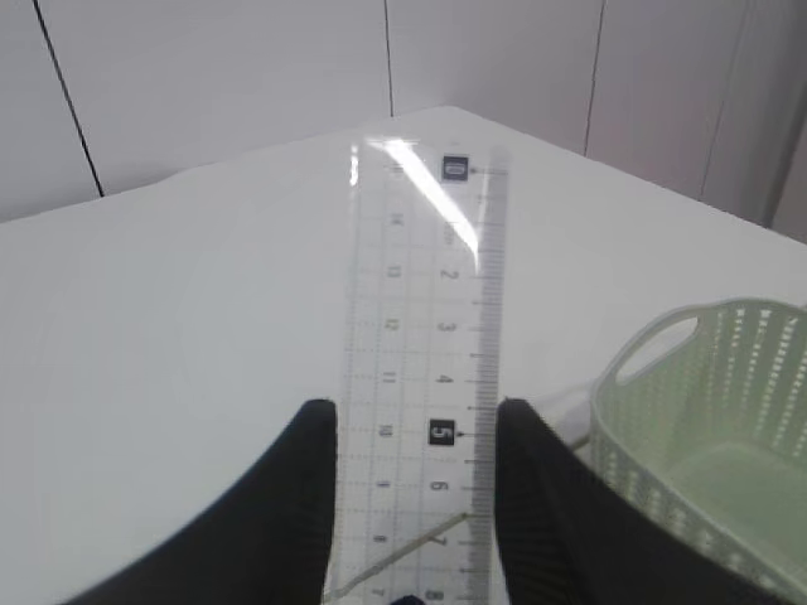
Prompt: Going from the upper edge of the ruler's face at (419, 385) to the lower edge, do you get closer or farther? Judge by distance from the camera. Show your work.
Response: Normal (right, down, forward): x=-0.01, y=0.10, z=-0.99
Result: farther

